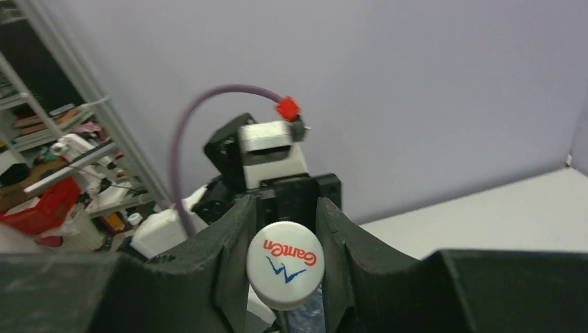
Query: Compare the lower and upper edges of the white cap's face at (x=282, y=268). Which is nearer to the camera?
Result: the lower edge
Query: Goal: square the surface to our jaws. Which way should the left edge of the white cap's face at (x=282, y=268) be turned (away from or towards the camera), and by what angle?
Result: turn it 3° towards the camera
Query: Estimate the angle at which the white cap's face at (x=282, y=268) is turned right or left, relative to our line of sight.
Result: 5° left
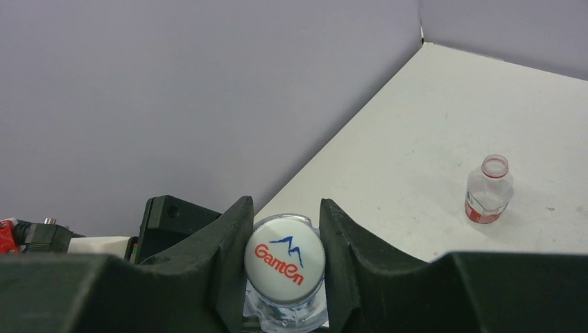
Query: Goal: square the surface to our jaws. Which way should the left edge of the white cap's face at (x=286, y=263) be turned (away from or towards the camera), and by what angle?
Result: turn it 1° towards the camera
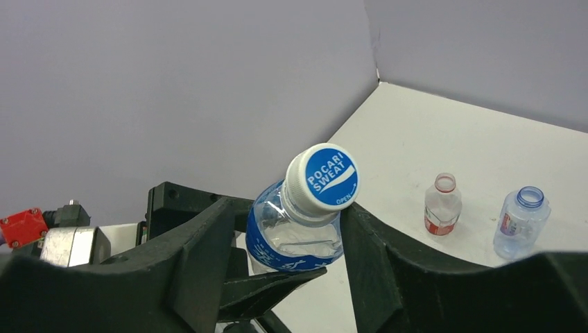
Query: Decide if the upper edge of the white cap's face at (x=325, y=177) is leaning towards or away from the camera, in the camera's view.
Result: away from the camera
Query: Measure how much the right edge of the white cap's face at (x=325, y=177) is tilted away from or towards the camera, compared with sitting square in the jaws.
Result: 12° away from the camera
